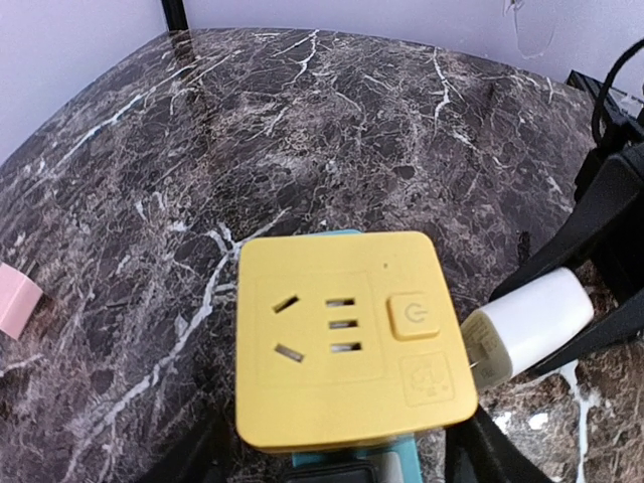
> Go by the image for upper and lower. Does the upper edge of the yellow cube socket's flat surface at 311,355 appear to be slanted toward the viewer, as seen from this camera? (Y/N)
N
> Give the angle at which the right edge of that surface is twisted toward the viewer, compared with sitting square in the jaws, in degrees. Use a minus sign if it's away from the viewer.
-2
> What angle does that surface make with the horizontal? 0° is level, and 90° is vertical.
2°
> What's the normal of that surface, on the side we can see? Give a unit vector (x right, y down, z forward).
(0.02, -0.60, -0.80)
